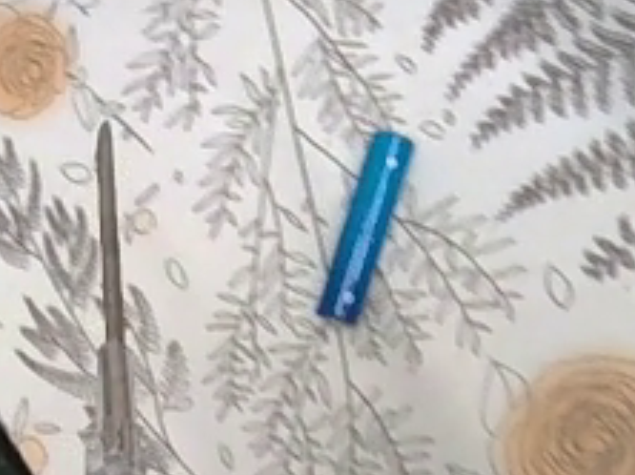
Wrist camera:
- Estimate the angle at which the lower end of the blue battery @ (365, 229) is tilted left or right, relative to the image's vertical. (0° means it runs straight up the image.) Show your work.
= Ends: lower (336, 320); upper (395, 133)
Result: left by 17°
